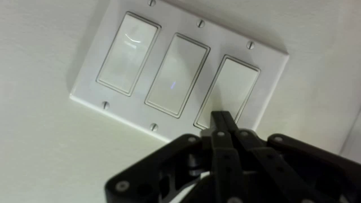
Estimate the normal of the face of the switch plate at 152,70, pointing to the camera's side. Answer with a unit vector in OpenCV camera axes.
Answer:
x=-0.02, y=0.01, z=-1.00
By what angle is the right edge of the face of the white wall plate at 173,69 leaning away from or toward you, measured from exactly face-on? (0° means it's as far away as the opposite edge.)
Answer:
Toward by 3°.
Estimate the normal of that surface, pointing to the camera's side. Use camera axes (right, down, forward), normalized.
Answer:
x=-0.02, y=0.01, z=-1.00
